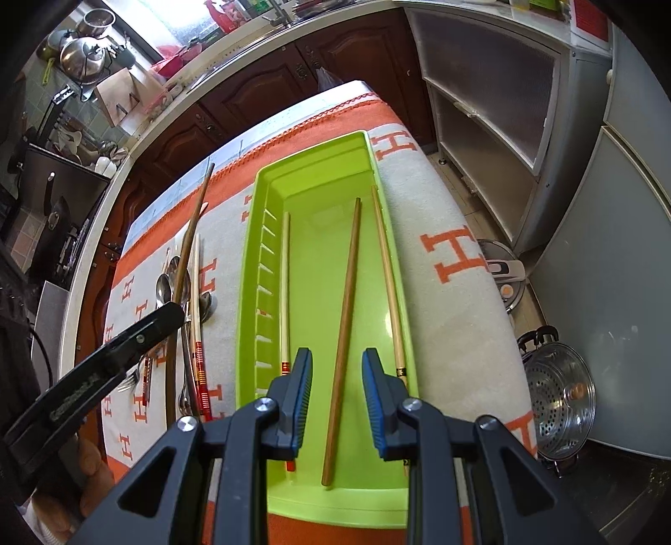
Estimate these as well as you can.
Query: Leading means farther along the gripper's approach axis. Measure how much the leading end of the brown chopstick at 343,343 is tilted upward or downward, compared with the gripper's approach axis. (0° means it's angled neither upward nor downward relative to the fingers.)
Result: up by 56 degrees
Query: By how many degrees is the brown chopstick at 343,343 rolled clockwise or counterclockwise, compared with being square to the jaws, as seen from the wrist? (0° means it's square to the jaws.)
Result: CW by 8 degrees
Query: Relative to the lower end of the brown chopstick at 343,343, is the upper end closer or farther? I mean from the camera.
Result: farther
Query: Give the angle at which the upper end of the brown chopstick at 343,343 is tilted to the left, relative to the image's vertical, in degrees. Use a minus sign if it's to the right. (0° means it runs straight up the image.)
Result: -6
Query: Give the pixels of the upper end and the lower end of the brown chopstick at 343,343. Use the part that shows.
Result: 358,197 and 325,486
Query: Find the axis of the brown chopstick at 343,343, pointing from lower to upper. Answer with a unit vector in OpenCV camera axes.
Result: (0.12, -0.92, 0.39)
